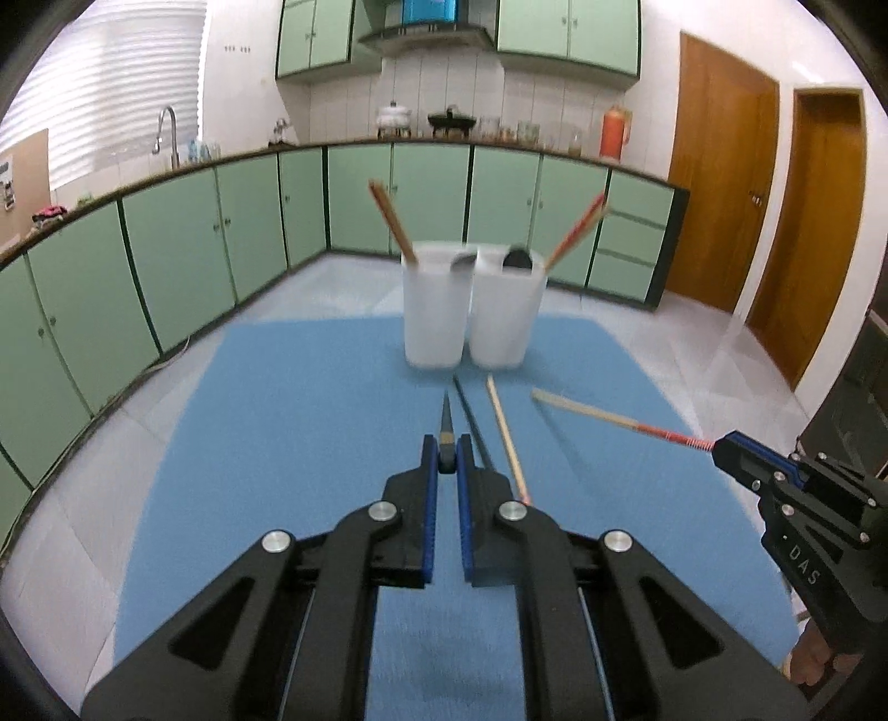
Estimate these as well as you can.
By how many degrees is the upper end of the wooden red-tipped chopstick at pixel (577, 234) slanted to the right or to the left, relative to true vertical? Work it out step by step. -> Ends: upper (609, 197); lower (544, 270)
Axis, lower to upper (right, down, forward): (0.48, -0.57, -0.67)
Up: (0.06, -0.80, -0.59)
Result: To the right by 28°
